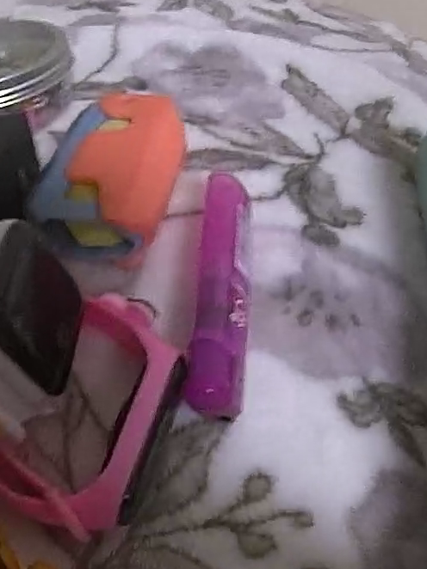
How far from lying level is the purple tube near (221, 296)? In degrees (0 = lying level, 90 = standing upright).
1 degree
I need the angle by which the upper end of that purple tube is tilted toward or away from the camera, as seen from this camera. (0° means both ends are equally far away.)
39 degrees away
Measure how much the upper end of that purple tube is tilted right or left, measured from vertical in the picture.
4 degrees right
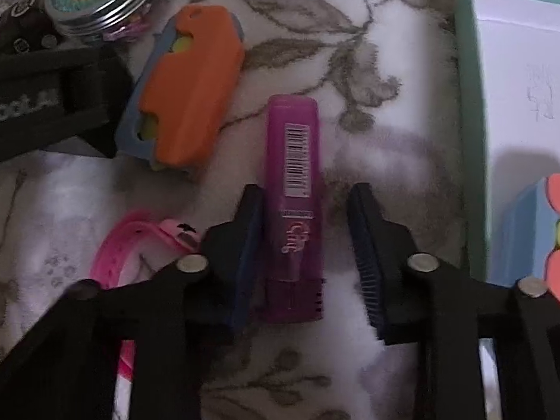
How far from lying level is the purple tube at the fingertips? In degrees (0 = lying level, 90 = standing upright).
2 degrees
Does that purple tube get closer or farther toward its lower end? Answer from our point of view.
closer
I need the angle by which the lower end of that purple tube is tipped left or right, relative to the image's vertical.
0 degrees
